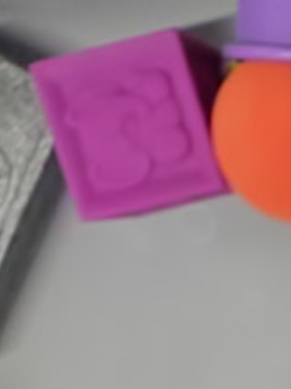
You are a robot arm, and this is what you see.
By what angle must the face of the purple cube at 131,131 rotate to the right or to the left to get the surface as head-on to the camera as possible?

turn it to the right by 18 deg

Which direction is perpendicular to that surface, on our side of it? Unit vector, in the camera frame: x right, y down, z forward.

[-0.30, -0.06, -0.95]

